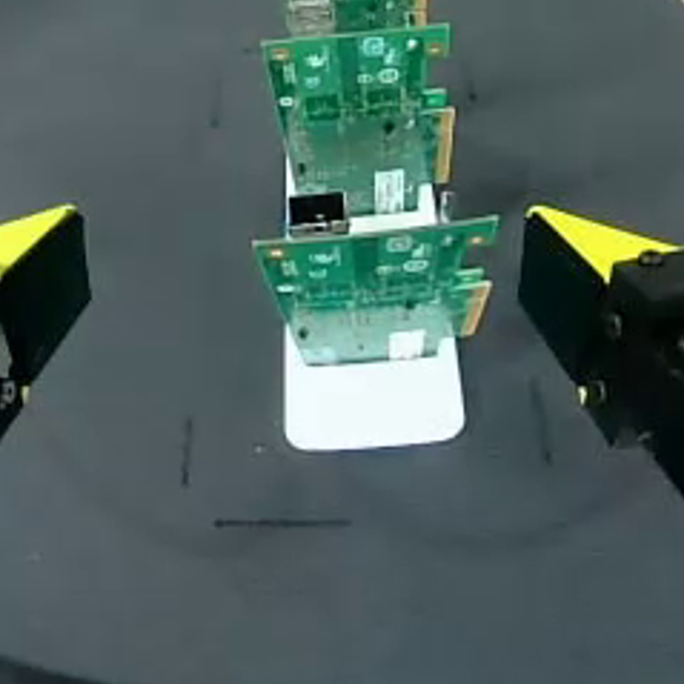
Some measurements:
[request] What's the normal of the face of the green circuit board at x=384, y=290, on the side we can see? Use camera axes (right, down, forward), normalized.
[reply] [0.03, 0.96, -0.29]
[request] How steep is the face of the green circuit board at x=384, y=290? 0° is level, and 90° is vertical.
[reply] 89 degrees
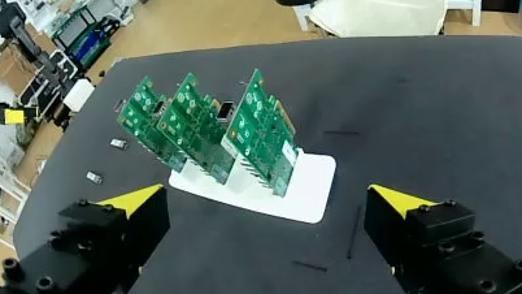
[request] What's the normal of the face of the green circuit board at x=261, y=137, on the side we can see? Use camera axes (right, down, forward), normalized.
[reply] [0.84, 0.15, -0.52]
